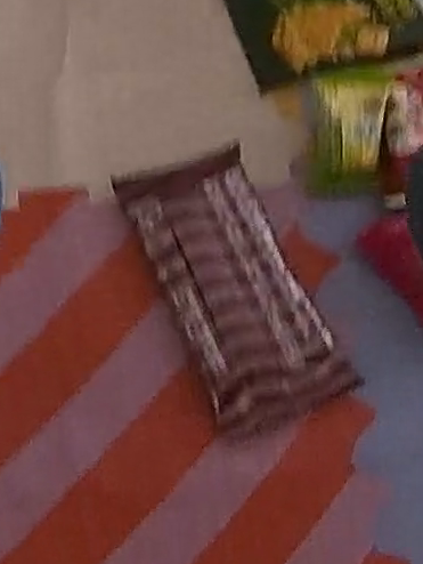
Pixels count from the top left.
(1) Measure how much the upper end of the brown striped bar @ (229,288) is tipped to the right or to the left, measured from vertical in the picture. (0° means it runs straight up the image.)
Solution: Left by 26°.
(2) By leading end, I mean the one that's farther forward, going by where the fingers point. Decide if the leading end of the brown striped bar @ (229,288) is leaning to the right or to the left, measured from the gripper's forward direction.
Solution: Left.
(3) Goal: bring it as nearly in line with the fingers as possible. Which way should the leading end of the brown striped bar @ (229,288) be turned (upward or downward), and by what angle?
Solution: Turn it down by 35°.
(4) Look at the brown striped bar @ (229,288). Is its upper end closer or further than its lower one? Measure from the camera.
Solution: Further.
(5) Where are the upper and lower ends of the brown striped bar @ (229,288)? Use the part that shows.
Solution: (164,153) and (297,420)
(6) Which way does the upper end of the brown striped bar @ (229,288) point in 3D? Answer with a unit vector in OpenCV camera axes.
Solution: [-0.41, -0.88, 0.22]
